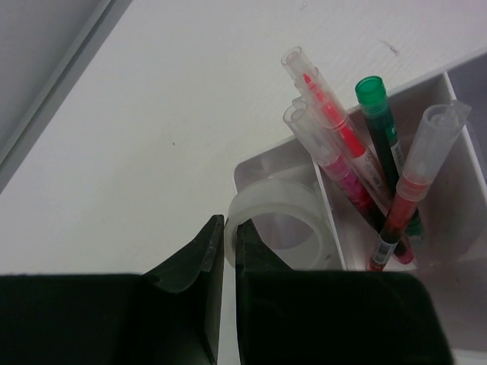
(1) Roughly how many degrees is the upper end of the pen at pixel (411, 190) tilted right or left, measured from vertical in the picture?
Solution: 25 deg right
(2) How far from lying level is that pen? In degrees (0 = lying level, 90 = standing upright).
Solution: 56 deg
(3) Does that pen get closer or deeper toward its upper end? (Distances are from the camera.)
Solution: closer
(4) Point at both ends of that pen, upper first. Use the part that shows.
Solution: (452, 100) and (374, 271)
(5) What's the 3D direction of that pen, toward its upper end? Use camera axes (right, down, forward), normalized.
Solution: (-0.19, -0.58, -0.79)
